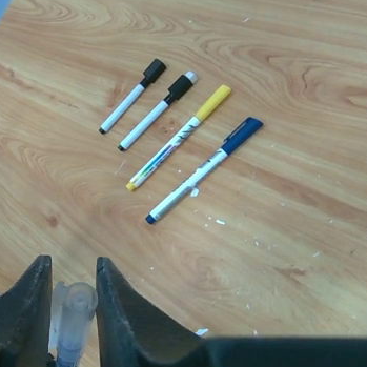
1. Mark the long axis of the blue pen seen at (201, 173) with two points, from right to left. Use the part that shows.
(259, 119) and (148, 222)
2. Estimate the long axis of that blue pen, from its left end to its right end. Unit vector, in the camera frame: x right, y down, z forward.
[0.72, -0.69, -0.03]
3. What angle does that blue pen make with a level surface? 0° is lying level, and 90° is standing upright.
0 deg
